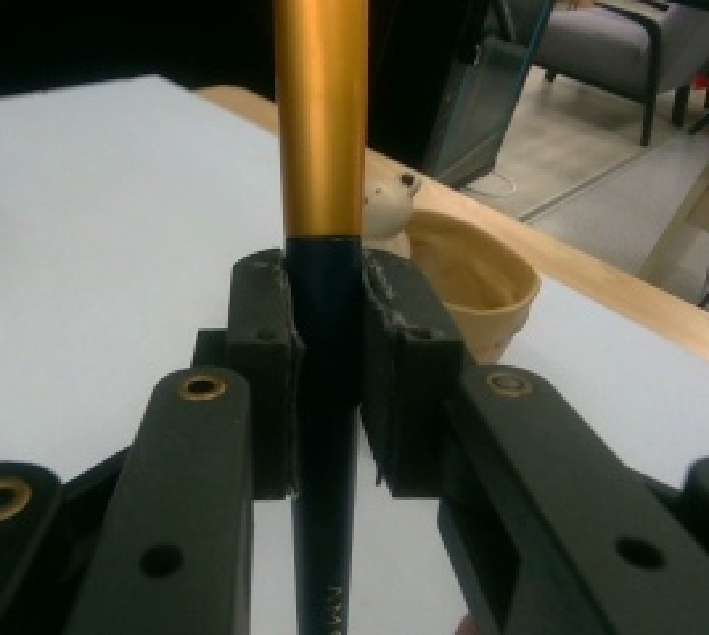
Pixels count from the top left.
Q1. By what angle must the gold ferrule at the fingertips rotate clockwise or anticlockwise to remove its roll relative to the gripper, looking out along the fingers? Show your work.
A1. Ends: upper [322, 0]; lower [323, 237]
Axis, lower to upper (right, down, forward): (0.01, -0.95, -0.31)
Fingers: (-0.13, -0.31, 0.94)
Result: turn it clockwise by 2 degrees

